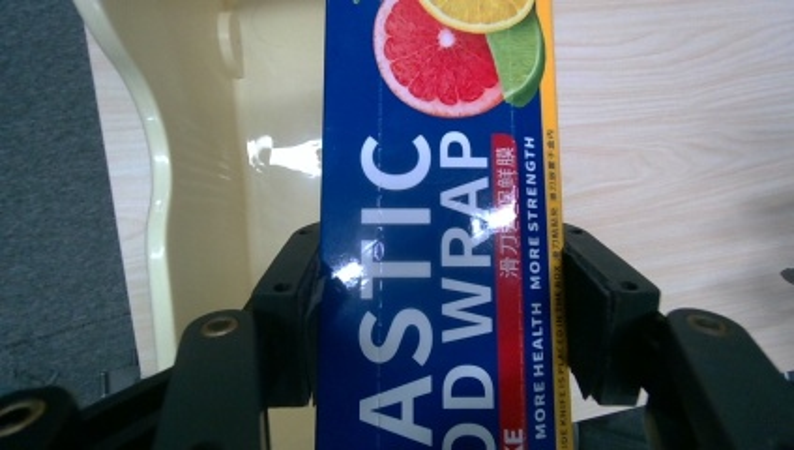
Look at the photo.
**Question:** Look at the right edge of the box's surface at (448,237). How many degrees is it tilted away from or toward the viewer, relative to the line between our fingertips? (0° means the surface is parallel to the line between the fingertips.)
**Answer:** 1° away

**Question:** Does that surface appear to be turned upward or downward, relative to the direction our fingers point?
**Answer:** up

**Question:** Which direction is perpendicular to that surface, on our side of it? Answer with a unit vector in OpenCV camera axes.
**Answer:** (0.02, -0.14, -0.99)

